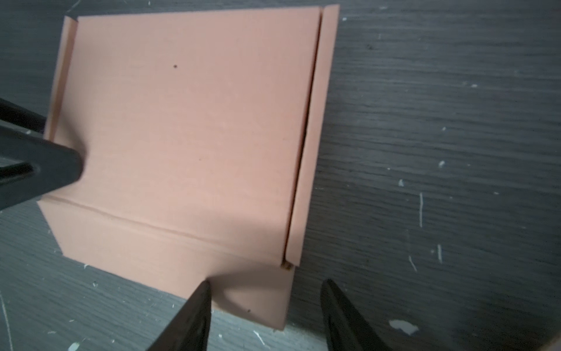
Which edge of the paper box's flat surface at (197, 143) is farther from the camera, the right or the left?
Left
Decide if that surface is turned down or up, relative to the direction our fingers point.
Up
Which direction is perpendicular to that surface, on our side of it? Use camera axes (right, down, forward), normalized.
(-0.18, -0.07, -0.98)
